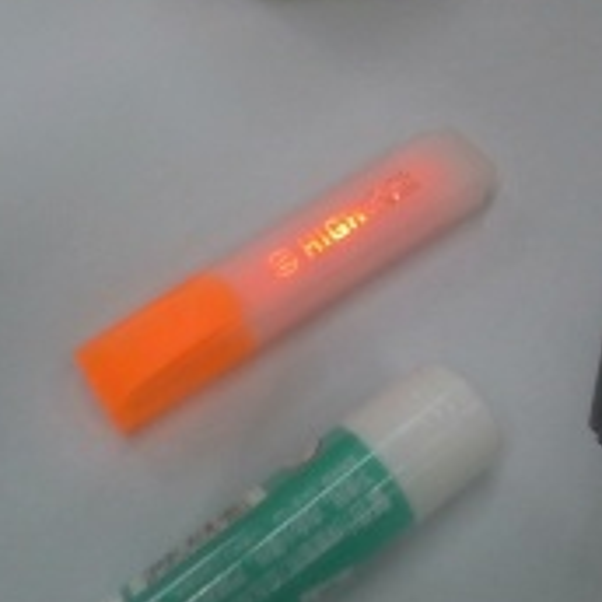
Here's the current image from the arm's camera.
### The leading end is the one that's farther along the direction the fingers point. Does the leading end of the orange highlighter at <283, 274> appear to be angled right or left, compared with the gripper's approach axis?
Right

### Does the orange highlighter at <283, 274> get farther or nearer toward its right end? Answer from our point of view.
Farther

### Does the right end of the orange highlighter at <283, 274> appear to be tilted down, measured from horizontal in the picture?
Nope

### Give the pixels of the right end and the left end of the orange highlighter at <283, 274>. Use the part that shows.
<478, 146> and <97, 396>

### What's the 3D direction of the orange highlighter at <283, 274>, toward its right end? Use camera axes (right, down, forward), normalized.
[0.80, -0.54, 0.28]

